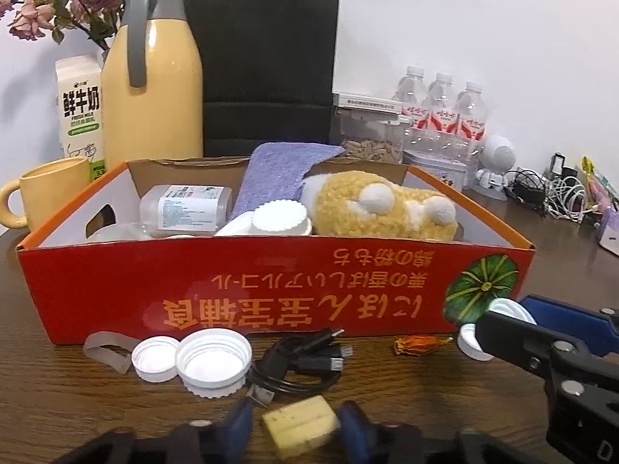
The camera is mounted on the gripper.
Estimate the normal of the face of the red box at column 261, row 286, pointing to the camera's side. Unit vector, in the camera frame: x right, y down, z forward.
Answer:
(0.16, 0.43, -0.89)
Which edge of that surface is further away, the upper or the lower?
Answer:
the lower edge
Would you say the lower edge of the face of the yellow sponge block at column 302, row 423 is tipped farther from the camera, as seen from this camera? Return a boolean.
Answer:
false
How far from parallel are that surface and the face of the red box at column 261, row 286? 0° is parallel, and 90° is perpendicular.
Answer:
89 deg
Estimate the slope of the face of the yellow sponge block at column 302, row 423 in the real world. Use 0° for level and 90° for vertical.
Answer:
2 deg
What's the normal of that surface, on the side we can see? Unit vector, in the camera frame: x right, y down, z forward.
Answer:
(0.06, -0.91, -0.41)
